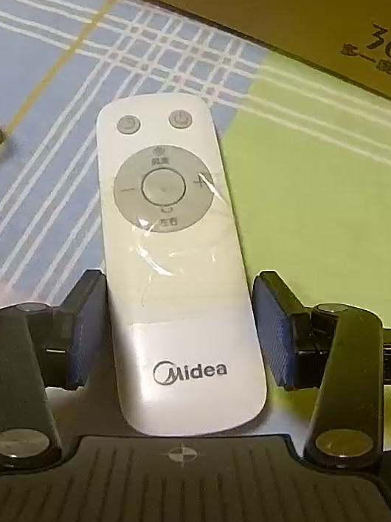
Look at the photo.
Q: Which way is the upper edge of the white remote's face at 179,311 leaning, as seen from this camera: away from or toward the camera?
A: Away
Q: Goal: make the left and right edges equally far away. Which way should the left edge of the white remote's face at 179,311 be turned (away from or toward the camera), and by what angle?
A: 0 deg
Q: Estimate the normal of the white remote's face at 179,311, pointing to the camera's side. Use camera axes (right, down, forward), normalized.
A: x=0.02, y=-0.38, z=-0.92
